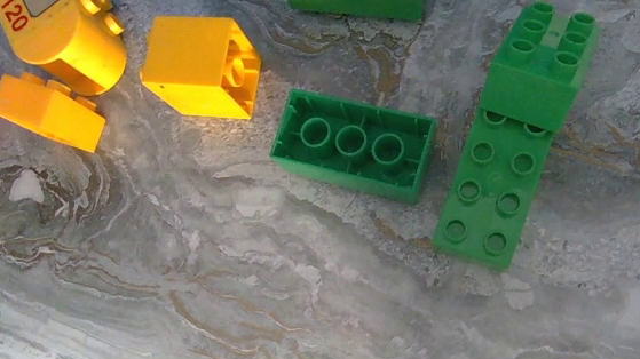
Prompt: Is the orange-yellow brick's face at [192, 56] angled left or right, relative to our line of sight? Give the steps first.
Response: Normal (right, down, forward): (-0.26, -0.28, -0.92)
Result: Left

